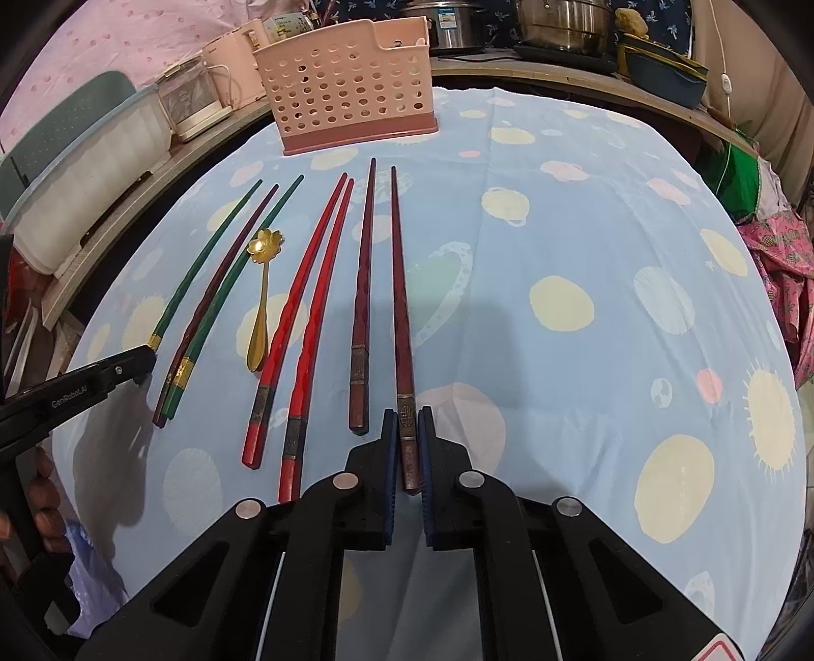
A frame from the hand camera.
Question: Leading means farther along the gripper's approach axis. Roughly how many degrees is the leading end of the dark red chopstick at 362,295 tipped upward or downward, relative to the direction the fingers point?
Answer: 42 deg up

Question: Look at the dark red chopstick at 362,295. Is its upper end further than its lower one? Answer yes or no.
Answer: yes

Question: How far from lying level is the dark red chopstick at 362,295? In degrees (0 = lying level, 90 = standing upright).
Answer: 0 deg

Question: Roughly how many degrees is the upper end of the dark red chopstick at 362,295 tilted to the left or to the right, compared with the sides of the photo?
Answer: 3 deg right

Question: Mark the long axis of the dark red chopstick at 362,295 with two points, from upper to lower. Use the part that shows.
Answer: 373,158 and 357,434

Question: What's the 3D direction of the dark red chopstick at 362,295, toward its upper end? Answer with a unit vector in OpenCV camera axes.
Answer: (-0.05, -0.82, 0.58)

